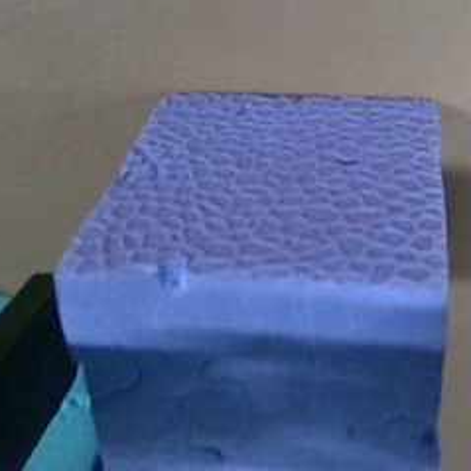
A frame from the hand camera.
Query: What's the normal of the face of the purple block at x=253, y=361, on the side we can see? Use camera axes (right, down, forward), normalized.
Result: x=-0.21, y=0.59, z=-0.78
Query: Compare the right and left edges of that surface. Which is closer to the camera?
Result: Right
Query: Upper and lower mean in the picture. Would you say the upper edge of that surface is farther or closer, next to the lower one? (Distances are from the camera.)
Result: Closer
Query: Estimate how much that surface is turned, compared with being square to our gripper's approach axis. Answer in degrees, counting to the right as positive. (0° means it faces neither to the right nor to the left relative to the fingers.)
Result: -6
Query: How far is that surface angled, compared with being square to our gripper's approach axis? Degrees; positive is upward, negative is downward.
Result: -13
